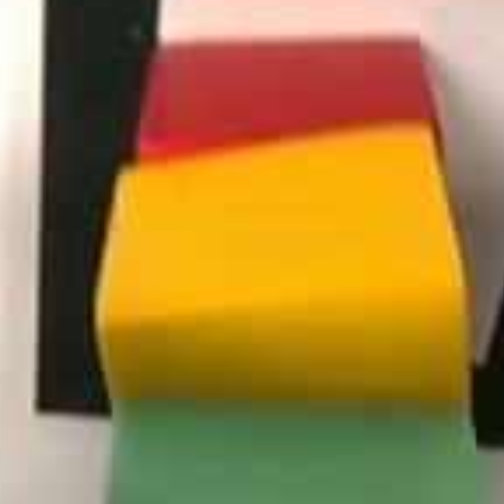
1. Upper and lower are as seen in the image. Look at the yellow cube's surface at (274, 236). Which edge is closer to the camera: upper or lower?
the lower edge
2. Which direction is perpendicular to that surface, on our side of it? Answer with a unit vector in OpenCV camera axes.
[-0.07, -0.87, -0.49]
